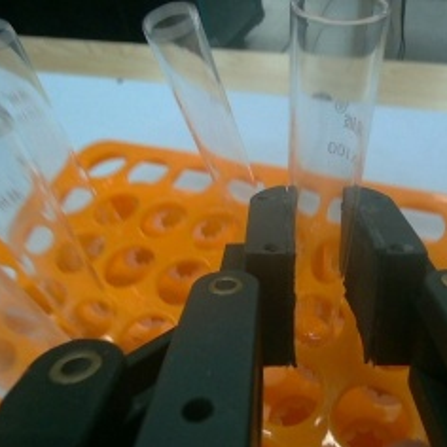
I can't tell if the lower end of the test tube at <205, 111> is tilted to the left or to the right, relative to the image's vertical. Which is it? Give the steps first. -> Ends: lower <244, 203>; upper <161, 6>
Result: right
